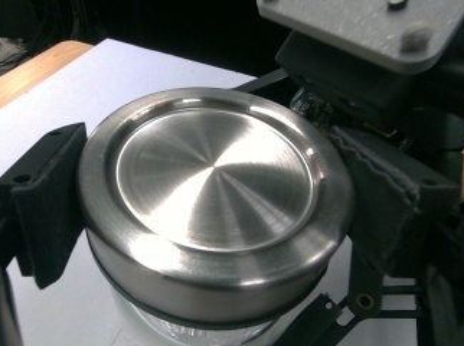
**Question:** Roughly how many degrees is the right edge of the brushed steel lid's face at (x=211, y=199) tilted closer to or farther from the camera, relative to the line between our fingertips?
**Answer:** 1° farther from the camera

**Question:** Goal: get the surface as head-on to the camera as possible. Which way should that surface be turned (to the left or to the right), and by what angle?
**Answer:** turn it 6° to the left

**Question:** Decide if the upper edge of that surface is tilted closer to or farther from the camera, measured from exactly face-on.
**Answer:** farther from the camera

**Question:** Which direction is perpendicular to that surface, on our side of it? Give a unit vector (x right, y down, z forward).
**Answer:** x=0.13, y=-0.66, z=-0.74

